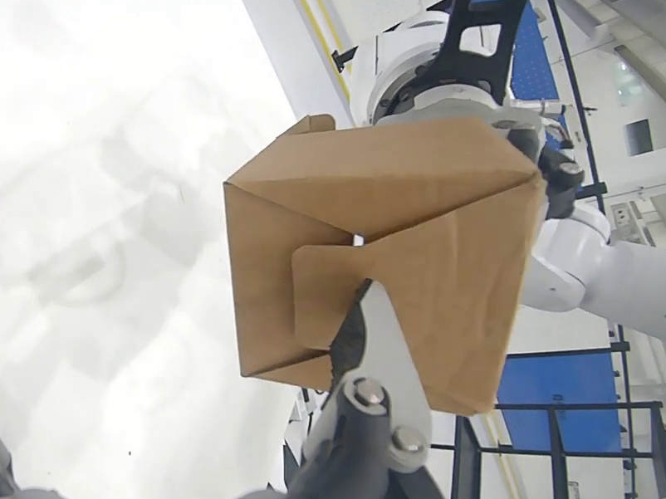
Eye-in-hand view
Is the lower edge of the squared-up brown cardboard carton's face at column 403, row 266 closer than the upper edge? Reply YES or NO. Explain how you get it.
Normal (right, down, forward): x=-0.10, y=0.42, z=-0.90
Result: NO
